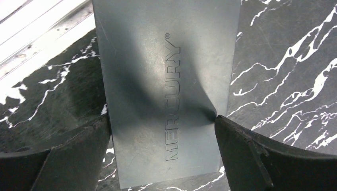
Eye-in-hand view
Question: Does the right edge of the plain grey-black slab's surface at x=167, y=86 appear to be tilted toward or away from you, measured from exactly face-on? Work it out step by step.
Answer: Normal (right, down, forward): [0.21, 0.33, -0.92]
Result: away

